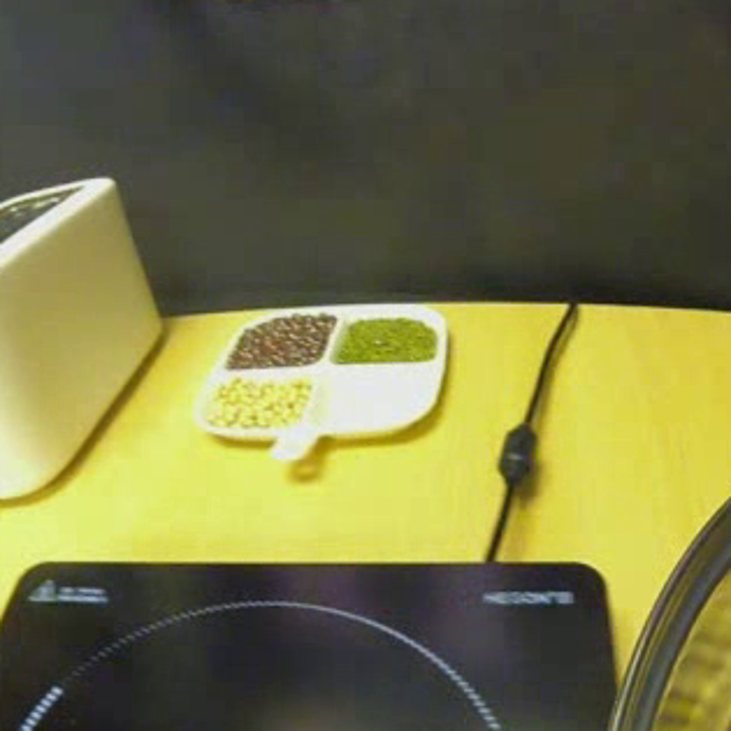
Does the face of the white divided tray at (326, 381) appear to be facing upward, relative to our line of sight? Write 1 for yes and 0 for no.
1

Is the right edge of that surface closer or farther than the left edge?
closer

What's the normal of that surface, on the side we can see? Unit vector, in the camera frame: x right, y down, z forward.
[-0.13, -0.81, -0.57]

